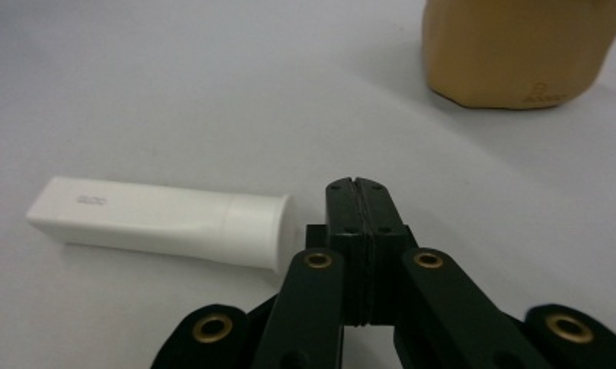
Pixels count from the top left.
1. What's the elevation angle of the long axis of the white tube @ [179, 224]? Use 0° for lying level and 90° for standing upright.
2 degrees.
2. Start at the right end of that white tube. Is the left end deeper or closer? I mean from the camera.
Deeper.
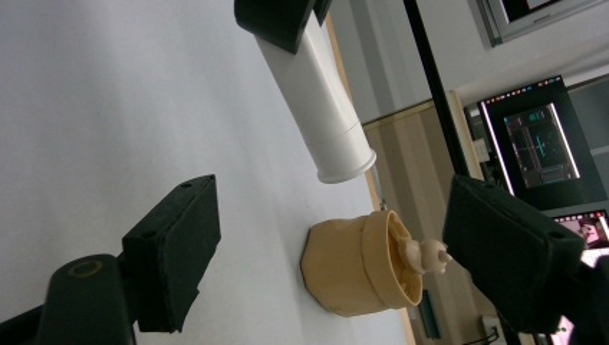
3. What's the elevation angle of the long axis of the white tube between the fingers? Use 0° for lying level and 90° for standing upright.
3 degrees.
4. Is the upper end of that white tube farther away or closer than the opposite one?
Closer.
